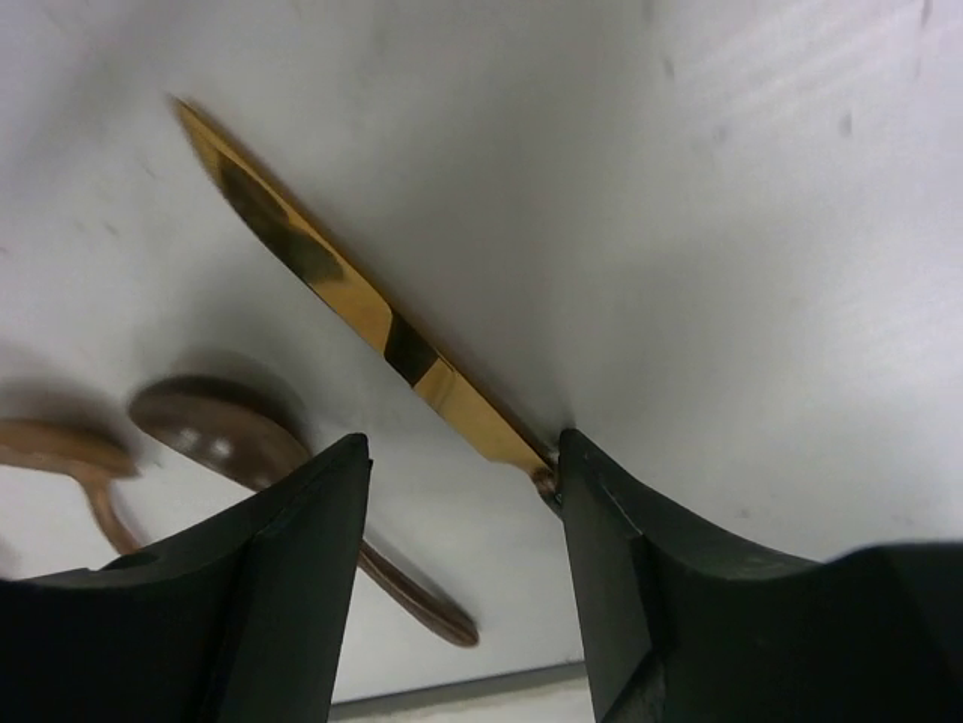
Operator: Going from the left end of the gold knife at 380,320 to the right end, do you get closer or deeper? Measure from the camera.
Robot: deeper
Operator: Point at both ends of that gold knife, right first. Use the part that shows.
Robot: 568,500 and 163,112
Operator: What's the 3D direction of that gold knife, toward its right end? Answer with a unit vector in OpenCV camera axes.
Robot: x=0.60, y=0.62, z=0.50
